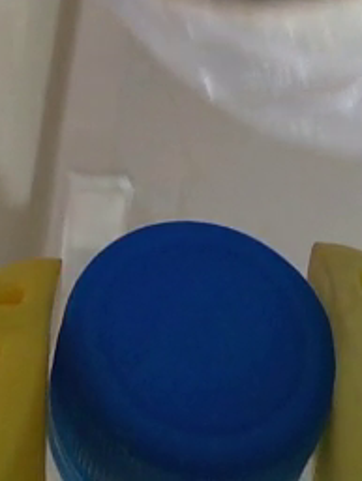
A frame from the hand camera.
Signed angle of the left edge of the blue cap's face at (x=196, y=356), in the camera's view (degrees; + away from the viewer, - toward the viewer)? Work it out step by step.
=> Normal (right, down, forward): (0.01, -0.53, -0.85)
Result: -2
